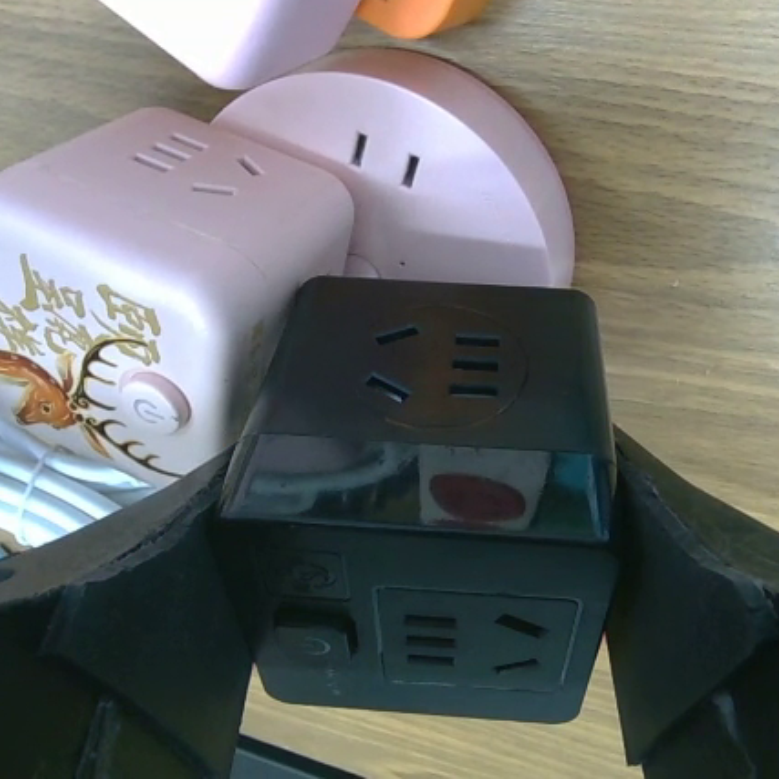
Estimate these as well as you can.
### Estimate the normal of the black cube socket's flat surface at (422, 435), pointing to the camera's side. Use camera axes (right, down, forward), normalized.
[-0.06, -0.69, -0.72]

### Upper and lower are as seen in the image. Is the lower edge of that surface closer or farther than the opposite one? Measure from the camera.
Closer

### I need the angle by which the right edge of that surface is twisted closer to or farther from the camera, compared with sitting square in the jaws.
1 degree farther from the camera

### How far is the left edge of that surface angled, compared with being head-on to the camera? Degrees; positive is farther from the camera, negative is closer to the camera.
2

